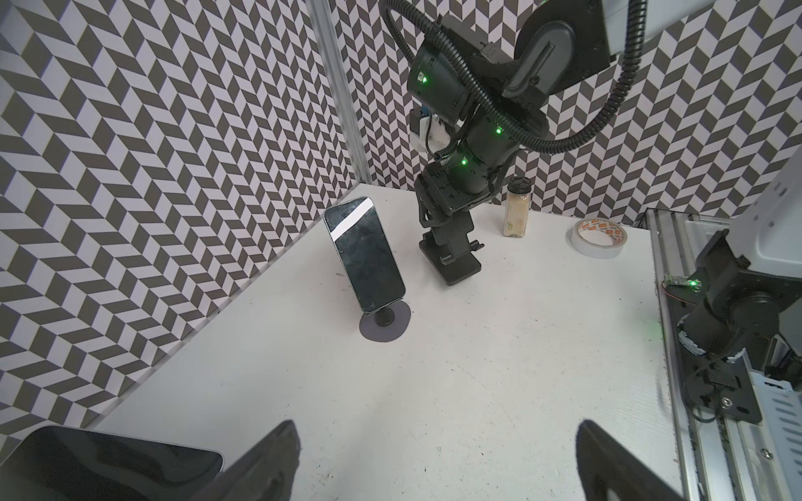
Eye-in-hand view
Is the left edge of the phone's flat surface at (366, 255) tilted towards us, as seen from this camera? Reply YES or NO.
YES
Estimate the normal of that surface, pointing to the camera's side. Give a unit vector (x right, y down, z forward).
(0.30, -0.07, -0.95)
